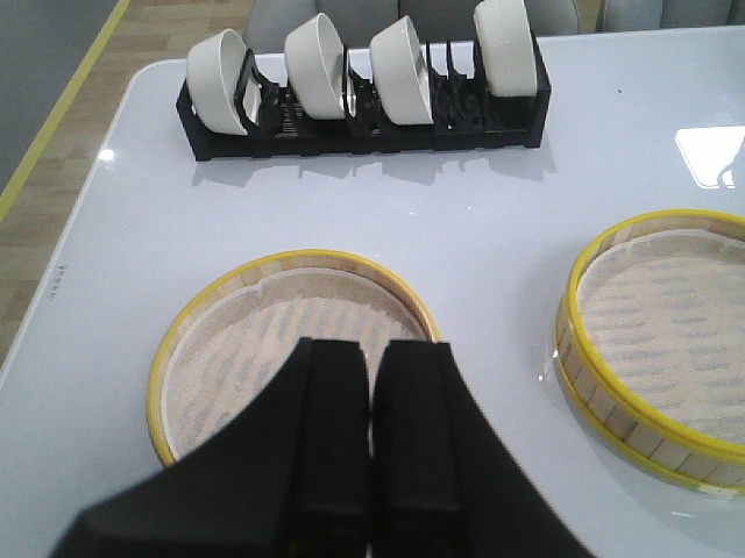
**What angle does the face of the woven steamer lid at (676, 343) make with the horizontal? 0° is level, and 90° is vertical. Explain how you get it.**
Normal (right, down, forward): [-0.07, -0.61, -0.79]
Up: [-0.06, -0.60, -0.80]
Result: 1°.

